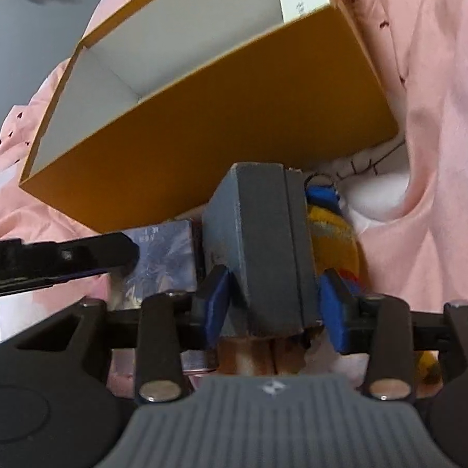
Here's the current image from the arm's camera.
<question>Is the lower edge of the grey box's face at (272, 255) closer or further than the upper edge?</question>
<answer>Closer.</answer>
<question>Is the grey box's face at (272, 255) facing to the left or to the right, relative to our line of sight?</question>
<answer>Right.</answer>
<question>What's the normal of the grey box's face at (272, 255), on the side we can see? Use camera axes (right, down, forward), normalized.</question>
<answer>x=0.21, y=-0.23, z=-0.95</answer>
